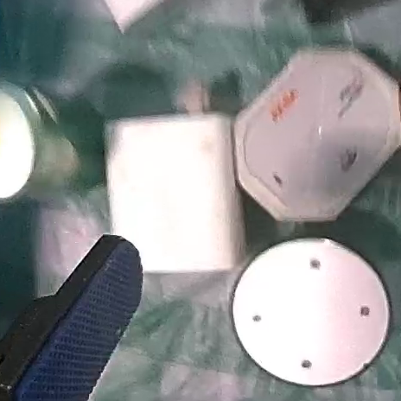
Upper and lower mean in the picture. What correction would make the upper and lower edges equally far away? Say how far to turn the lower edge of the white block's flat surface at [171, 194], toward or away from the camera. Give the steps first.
Normal (right, down, forward): (-0.26, 0.08, -0.96)
Result: Turn it 4 degrees toward the camera.
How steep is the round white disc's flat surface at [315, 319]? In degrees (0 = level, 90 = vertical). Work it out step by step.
Normal (right, down, forward): (-0.25, 0.05, -0.97)
Up: (-0.27, 0.06, -0.96)
Result: 2 degrees.
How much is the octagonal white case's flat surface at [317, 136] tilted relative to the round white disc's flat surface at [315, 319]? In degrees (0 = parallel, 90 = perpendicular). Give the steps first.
Normal (right, down, forward): (-0.27, 0.05, -0.96)
Other normal: (-0.25, 0.05, -0.97)
Result: 1 degree.
